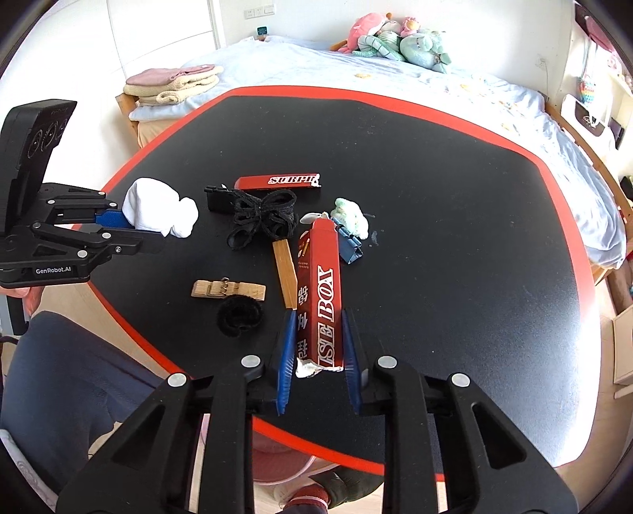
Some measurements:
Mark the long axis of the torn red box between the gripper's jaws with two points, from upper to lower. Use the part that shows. (319, 216) and (318, 370)
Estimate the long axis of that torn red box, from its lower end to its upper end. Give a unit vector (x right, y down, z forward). (0.01, -0.87, 0.50)
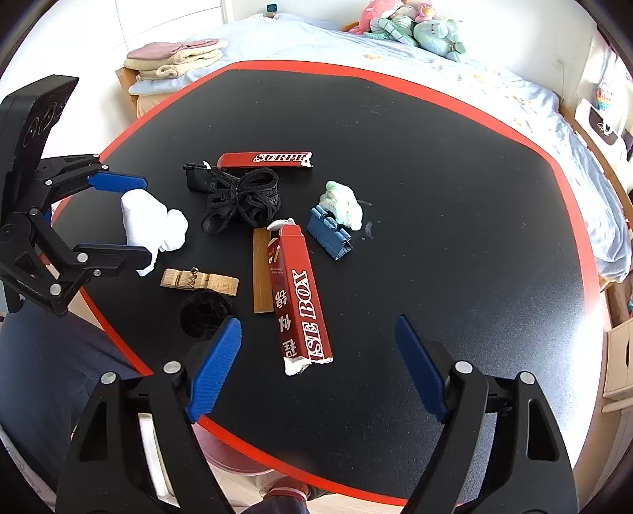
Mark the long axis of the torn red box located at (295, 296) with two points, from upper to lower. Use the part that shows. (283, 220) and (310, 372)
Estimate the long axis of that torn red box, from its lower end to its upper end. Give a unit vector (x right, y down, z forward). (-0.19, -0.86, 0.46)
